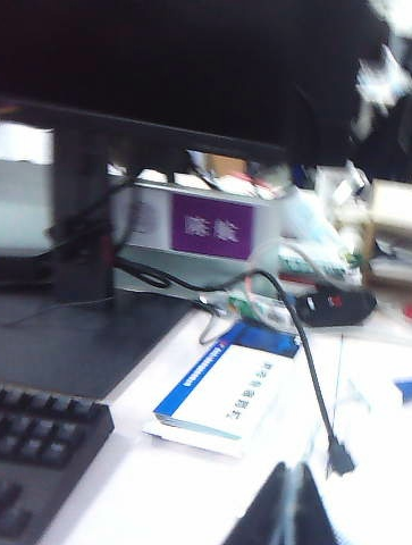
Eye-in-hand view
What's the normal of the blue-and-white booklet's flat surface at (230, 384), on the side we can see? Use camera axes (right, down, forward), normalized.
[0.02, -0.90, -0.43]

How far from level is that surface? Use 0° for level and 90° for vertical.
1 deg.

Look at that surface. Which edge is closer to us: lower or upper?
Lower.

